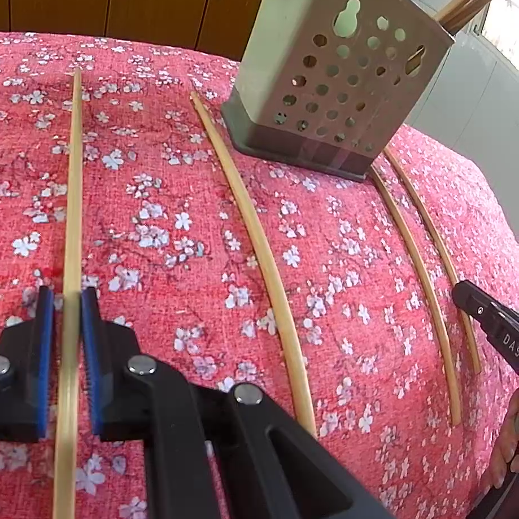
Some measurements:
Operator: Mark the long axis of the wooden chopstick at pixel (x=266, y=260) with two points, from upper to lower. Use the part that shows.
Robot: (x=190, y=92) and (x=308, y=438)
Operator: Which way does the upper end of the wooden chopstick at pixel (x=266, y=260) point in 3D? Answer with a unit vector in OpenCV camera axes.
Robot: [-0.32, -0.85, 0.41]
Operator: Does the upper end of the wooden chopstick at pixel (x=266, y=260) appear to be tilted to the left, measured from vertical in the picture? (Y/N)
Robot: Y
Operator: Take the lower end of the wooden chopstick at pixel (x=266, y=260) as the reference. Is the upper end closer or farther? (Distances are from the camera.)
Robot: farther
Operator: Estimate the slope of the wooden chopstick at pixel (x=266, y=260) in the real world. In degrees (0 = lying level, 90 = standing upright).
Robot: 0 degrees
